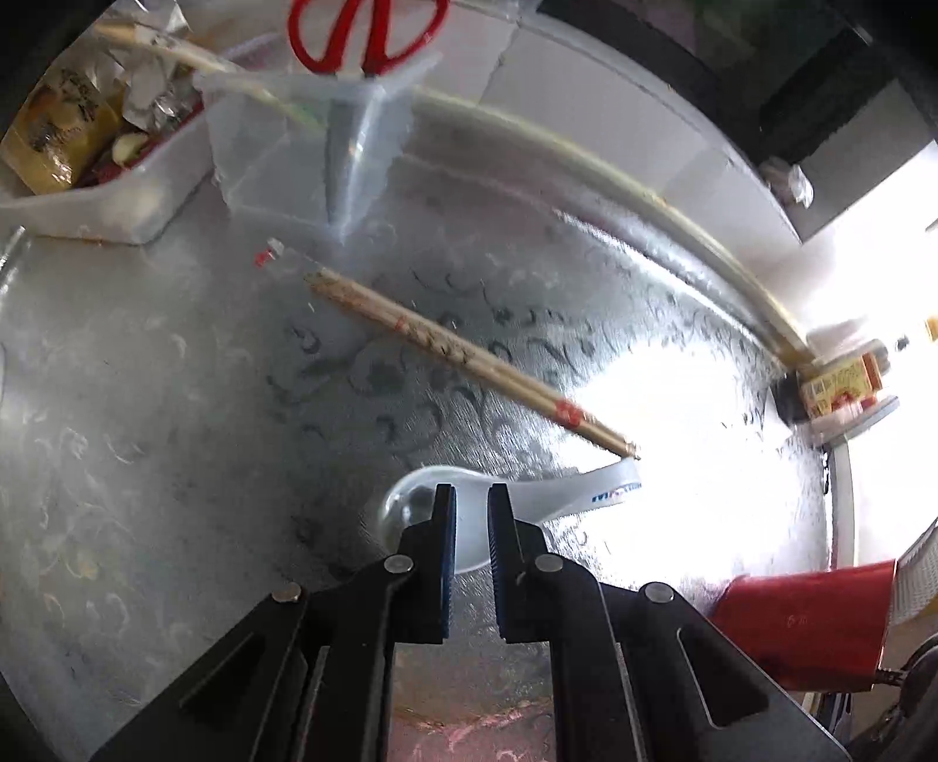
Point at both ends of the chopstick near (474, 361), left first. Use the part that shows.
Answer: (308, 270) and (638, 458)
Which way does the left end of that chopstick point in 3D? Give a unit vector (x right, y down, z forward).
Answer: (-0.86, -0.48, -0.15)
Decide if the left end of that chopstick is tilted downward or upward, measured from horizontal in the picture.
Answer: Up
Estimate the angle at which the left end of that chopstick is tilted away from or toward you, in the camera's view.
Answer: Toward by 10 degrees
